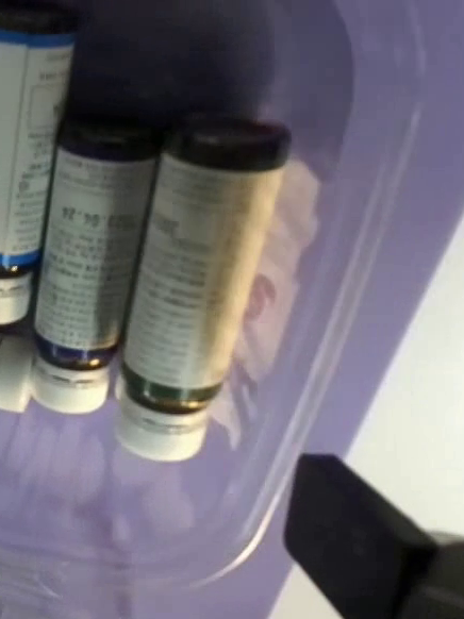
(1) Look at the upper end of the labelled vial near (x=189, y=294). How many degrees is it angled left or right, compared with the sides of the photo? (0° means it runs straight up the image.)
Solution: 14 degrees right.
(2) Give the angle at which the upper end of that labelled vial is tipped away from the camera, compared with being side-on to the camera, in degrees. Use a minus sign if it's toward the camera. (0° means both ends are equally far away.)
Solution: -26
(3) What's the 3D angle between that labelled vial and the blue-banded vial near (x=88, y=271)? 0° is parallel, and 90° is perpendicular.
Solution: 2 degrees.
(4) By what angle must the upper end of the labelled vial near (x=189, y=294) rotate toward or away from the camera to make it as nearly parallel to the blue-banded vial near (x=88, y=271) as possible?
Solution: Turn it 1 degree away from the camera.
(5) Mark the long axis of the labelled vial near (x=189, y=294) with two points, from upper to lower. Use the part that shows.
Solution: (x=233, y=117) and (x=148, y=458)
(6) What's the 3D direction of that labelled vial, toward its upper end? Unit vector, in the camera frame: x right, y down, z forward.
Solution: [0.22, -0.88, -0.43]
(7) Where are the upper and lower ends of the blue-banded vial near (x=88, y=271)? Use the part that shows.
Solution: (x=109, y=121) and (x=68, y=413)
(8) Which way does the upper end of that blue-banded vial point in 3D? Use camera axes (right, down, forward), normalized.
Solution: [0.20, -0.89, -0.41]
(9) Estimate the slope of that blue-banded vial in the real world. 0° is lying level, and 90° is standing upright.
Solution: 0 degrees.
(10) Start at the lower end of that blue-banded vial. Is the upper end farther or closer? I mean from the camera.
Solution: Closer.
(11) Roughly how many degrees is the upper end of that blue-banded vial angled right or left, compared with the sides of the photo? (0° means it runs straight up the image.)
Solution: 8 degrees right.
